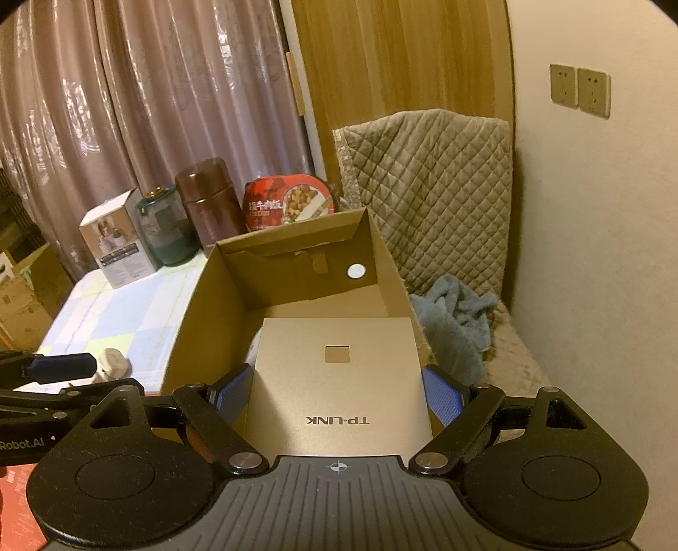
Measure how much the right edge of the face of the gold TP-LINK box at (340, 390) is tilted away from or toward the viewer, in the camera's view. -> 1 degree toward.
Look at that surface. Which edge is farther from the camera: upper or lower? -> Upper.
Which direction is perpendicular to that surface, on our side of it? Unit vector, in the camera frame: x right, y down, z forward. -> x=-0.02, y=-0.79, z=-0.62
